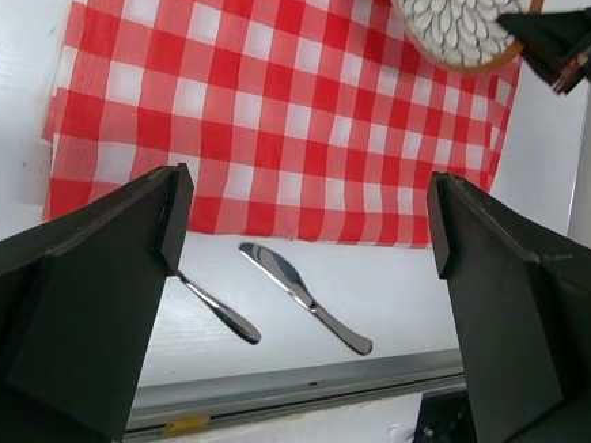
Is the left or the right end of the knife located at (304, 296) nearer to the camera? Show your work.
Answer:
Ends: left (245, 239); right (366, 356)
Axis, right to left (right, down, forward): (-0.57, -0.60, -0.56)
Result: the left end
